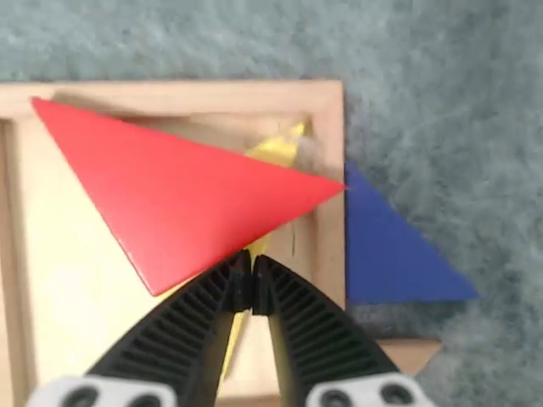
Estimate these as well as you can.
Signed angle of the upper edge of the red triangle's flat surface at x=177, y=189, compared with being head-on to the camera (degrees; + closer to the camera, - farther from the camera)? 0
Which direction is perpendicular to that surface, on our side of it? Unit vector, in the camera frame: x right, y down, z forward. x=0.05, y=0.03, z=-1.00
